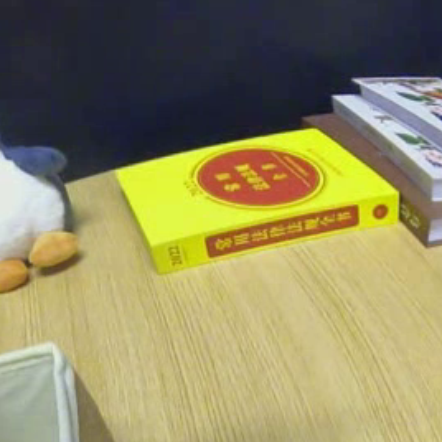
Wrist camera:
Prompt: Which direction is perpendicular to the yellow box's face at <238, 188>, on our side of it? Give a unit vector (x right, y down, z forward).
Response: (-0.13, -0.81, -0.57)

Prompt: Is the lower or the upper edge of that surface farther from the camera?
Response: Upper

